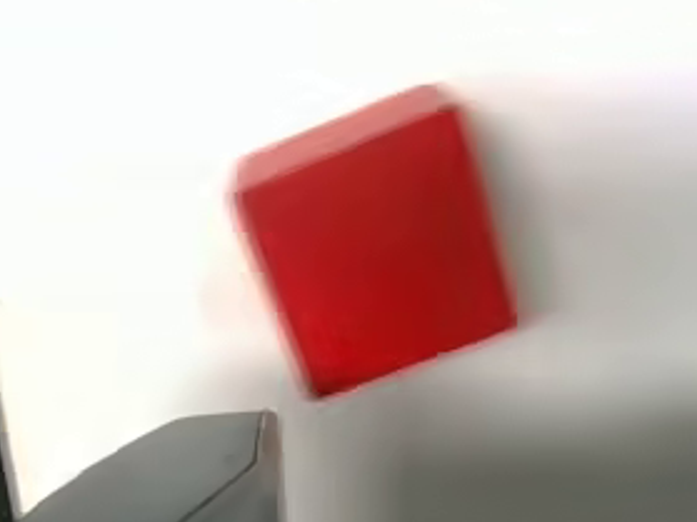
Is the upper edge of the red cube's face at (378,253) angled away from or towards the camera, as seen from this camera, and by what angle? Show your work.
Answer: Normal (right, down, forward): x=0.10, y=0.20, z=-0.97
Result: towards by 11 deg
